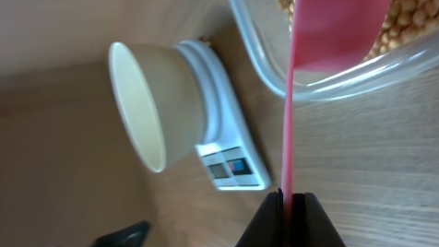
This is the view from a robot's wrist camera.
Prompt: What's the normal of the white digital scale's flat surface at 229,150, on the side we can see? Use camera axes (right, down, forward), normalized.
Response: x=-0.82, y=0.41, z=-0.41

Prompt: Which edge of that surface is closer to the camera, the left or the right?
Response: right

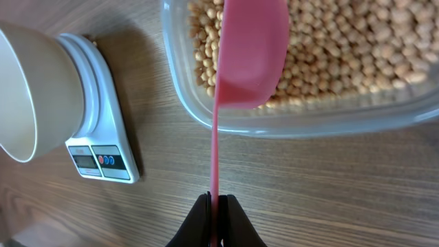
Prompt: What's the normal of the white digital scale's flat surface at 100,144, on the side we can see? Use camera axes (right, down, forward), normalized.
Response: x=-0.47, y=0.35, z=-0.81

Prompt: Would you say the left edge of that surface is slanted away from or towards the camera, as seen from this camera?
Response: away

